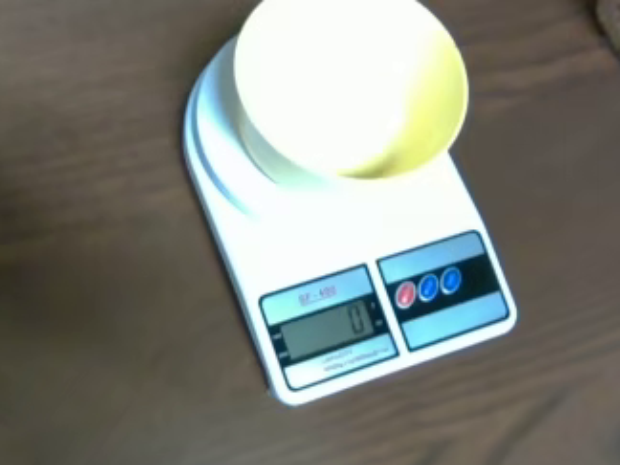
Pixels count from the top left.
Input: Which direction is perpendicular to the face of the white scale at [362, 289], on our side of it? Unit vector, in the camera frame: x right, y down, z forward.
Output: [0.34, -0.33, -0.88]
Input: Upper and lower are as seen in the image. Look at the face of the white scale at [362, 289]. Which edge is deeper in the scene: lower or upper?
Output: upper
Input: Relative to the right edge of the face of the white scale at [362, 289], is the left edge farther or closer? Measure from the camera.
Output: closer
